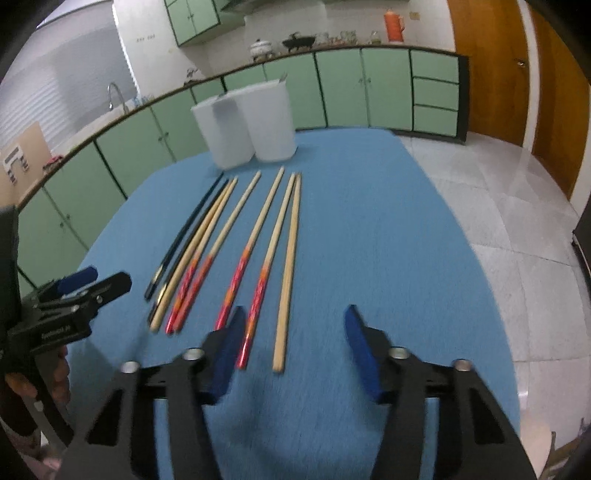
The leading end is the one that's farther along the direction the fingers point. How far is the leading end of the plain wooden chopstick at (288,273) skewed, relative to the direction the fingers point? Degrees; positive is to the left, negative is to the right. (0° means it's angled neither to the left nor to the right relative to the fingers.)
-5
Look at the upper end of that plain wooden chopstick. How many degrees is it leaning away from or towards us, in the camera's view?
Away by 46°.
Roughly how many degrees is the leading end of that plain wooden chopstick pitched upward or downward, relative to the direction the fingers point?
Up by 33°.
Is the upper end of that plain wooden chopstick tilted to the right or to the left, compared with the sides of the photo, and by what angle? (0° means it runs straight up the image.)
Right by 6°.
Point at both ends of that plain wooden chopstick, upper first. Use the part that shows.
(299,173) and (277,373)
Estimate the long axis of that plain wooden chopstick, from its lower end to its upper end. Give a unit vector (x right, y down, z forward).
(0.07, -0.70, 0.71)
